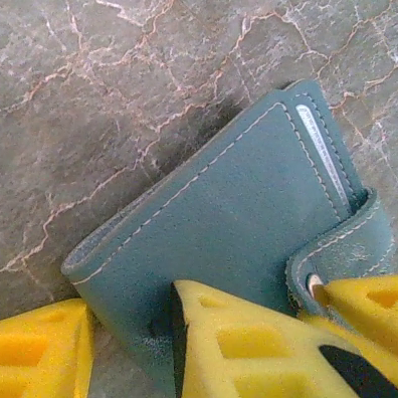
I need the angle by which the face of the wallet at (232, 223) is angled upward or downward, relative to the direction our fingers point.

18 degrees upward

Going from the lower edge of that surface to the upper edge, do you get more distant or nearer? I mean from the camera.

nearer

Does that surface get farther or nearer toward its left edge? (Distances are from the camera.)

nearer

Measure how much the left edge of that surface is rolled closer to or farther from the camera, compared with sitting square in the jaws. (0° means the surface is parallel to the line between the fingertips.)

24 degrees closer to the camera

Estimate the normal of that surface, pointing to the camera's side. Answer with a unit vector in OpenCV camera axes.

x=0.54, y=0.20, z=-0.82

